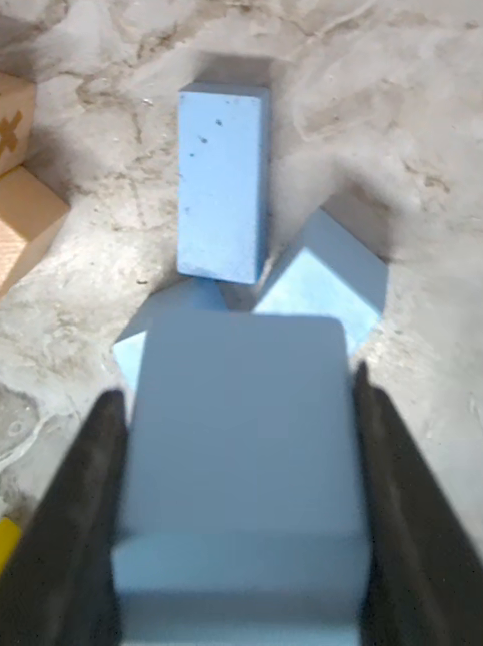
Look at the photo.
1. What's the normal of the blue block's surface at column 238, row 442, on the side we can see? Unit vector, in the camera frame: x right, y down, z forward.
x=0.03, y=-0.67, z=-0.74
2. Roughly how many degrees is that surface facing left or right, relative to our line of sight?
Right by 2 degrees.
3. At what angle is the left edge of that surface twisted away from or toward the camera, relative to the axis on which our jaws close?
Toward by 1 degree.
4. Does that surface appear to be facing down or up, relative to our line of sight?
Up.
